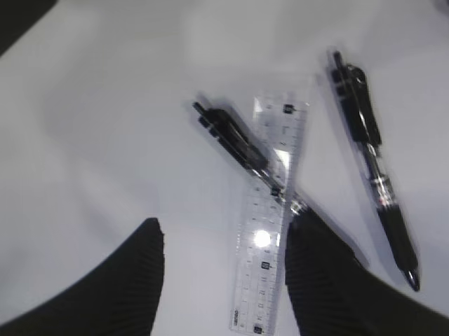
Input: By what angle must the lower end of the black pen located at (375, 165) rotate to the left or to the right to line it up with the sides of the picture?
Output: Turn it to the left by 17 degrees
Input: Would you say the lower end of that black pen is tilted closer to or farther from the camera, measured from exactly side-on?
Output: Farther from the camera
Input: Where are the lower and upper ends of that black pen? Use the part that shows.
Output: (413, 291) and (340, 50)
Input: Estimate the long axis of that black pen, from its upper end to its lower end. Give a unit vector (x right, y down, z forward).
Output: x=0.32, y=0.94, z=0.12
